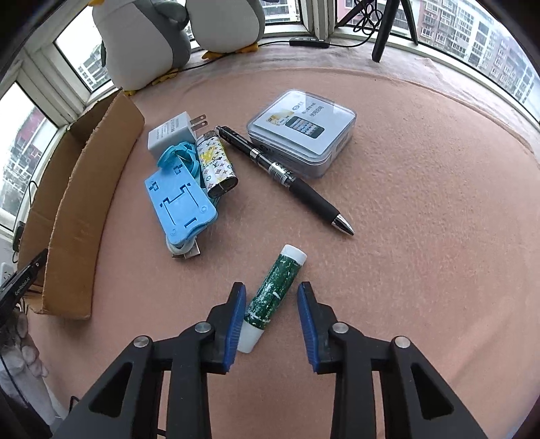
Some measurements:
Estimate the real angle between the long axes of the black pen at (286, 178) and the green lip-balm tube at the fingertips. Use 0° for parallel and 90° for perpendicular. 73°
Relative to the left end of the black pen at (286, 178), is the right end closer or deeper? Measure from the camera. Closer
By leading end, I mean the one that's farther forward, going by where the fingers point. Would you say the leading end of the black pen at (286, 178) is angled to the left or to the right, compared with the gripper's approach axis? To the left
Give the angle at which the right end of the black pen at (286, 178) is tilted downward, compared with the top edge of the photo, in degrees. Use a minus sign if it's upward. 39
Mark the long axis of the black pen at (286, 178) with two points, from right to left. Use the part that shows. (352, 235) and (216, 126)
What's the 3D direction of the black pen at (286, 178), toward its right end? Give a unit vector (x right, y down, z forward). x=0.69, y=0.65, z=-0.31
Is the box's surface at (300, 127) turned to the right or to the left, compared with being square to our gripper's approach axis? To the left
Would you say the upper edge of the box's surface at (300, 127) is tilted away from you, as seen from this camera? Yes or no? Yes
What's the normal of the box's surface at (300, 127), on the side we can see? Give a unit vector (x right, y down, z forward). x=-0.16, y=-0.36, z=-0.92
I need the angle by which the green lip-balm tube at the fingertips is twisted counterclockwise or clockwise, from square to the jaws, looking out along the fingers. Clockwise by 32°
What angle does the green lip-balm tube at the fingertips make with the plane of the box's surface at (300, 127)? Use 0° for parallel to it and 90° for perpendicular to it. 1°
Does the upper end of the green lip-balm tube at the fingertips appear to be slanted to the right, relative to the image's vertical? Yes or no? Yes
